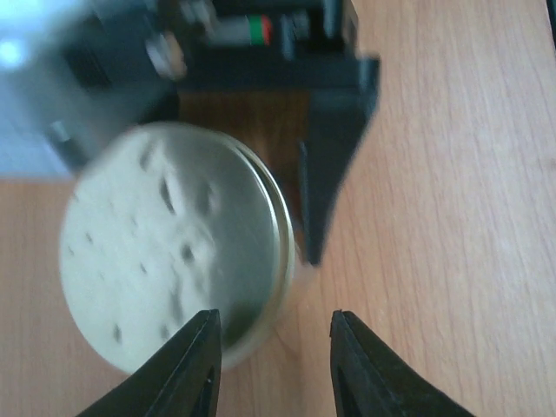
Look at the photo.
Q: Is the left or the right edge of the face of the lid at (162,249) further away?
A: Left
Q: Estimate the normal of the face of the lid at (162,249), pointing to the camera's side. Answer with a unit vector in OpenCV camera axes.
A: x=-0.24, y=-0.17, z=-0.96
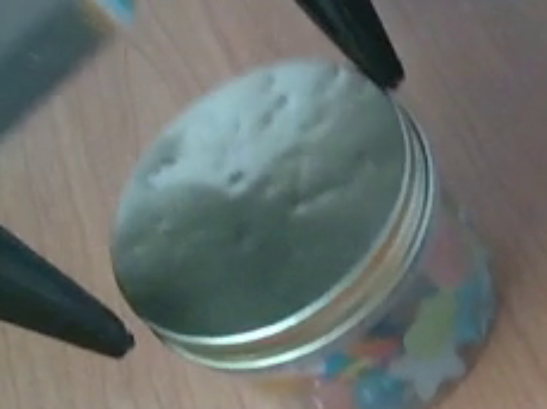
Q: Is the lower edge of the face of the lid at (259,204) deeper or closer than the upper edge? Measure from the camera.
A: Closer
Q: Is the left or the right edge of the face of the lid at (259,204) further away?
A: Left
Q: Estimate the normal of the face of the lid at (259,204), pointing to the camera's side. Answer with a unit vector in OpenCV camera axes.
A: x=-0.50, y=-0.51, z=-0.70
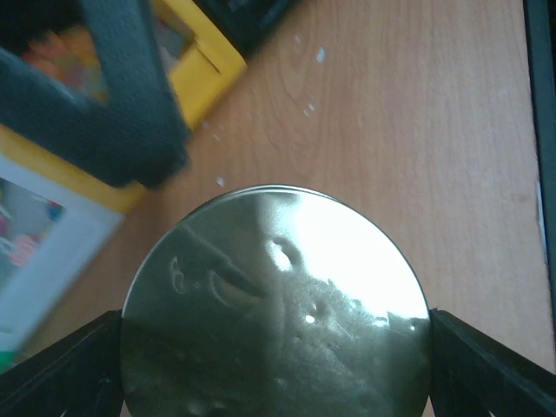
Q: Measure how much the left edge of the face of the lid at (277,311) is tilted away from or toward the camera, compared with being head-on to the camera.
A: Away by 3°
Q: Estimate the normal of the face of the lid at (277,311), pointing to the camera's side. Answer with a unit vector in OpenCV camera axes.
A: x=-0.04, y=-0.12, z=-0.99
